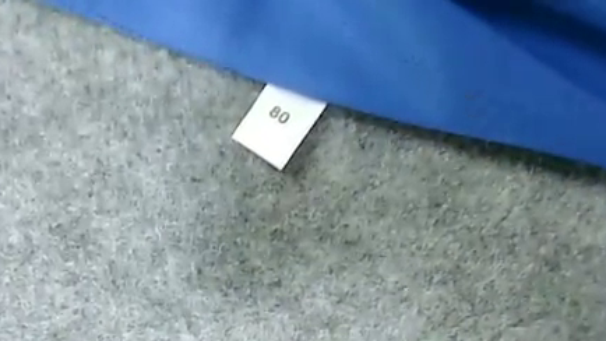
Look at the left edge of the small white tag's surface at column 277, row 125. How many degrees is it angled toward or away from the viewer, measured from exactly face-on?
toward the viewer by 7°

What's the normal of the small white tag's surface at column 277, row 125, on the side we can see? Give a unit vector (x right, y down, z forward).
(0.16, 0.07, -0.98)

